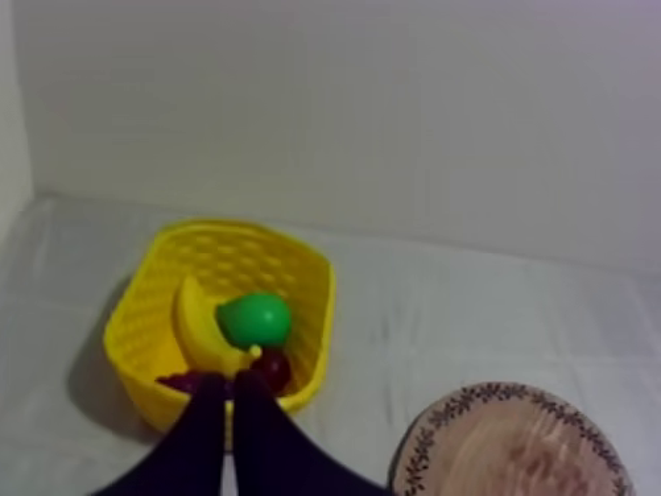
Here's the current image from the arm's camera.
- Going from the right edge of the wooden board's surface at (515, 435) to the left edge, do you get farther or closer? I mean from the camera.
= closer
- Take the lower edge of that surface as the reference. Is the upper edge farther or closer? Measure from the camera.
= farther
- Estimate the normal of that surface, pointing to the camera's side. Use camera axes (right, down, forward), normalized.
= x=0.16, y=-0.75, z=-0.64
